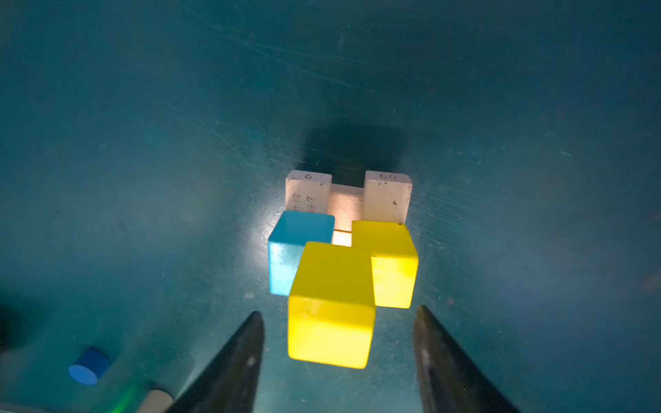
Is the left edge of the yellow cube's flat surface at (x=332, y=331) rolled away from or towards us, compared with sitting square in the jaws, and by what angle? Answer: Away from us by 6°
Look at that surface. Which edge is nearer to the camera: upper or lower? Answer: The upper edge
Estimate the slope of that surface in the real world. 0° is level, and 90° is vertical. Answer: 3°
